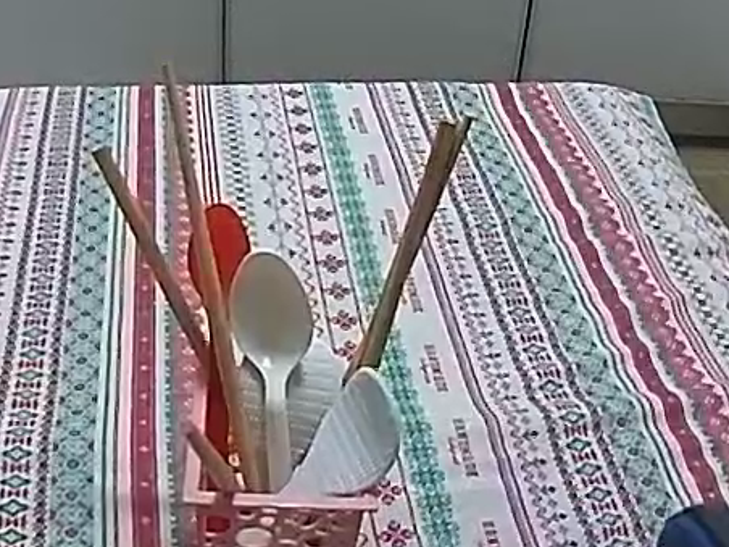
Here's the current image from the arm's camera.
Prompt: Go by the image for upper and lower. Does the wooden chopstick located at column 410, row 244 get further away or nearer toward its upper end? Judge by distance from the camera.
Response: nearer

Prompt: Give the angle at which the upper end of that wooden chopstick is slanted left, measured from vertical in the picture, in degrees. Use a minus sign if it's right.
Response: -20

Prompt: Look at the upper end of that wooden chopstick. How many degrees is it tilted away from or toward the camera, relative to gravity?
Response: away by 23°

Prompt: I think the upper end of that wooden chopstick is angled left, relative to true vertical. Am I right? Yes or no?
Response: no

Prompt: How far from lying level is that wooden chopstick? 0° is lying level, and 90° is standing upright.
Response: 65°

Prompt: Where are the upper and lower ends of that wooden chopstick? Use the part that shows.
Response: column 457, row 112 and column 360, row 376

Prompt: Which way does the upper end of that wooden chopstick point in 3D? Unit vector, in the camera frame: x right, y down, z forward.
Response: (0.33, -0.91, -0.25)

